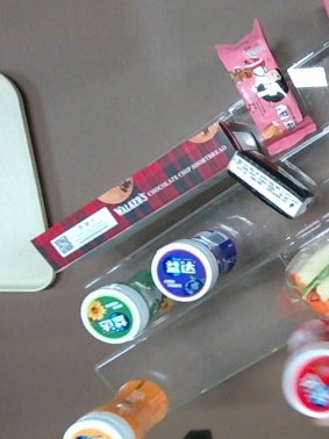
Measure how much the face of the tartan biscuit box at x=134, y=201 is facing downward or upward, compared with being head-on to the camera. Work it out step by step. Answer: Normal (right, down, forward): [-0.42, 0.17, -0.89]
Result: 9° downward
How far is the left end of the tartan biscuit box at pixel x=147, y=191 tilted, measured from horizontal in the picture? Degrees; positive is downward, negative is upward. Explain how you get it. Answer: Ends: left x=44, y=260; right x=239, y=131
Result: 33
